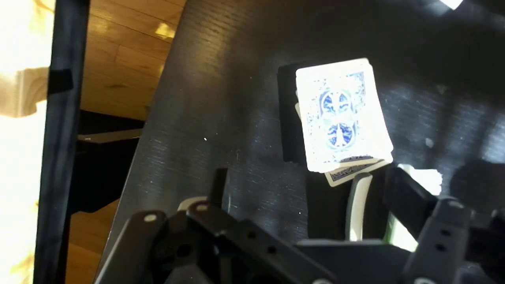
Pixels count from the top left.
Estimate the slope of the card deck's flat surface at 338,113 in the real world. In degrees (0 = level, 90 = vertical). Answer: 2 degrees
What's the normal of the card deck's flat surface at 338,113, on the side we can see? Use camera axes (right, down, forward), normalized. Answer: [-0.03, 0.08, -1.00]
